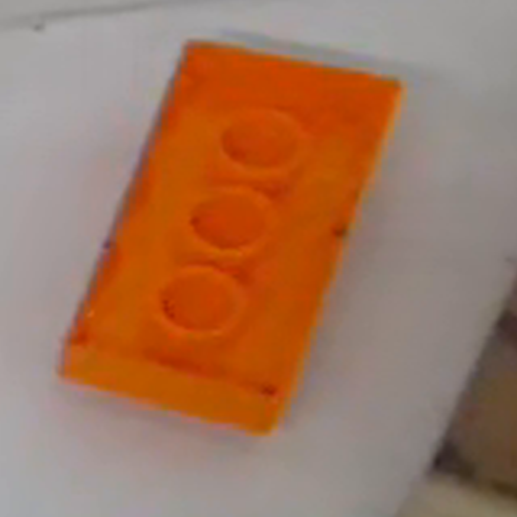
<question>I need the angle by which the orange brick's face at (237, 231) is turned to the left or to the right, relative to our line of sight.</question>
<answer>to the right by 7 deg</answer>
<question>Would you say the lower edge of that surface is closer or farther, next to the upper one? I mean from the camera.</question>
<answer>closer</answer>
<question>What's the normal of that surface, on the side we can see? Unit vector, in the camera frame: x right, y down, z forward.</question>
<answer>x=0.12, y=-0.50, z=-0.86</answer>
